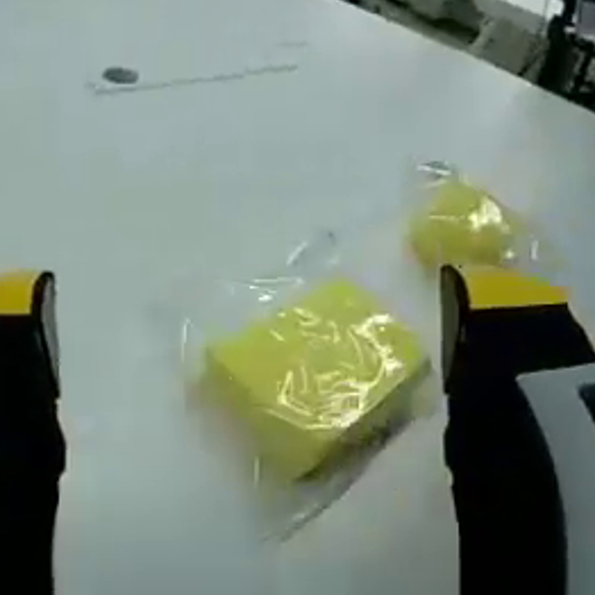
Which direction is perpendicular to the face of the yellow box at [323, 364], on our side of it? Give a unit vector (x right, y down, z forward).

(0.22, -0.67, -0.71)

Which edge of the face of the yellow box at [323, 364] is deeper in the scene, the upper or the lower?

the upper edge

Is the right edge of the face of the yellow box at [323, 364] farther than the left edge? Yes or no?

yes

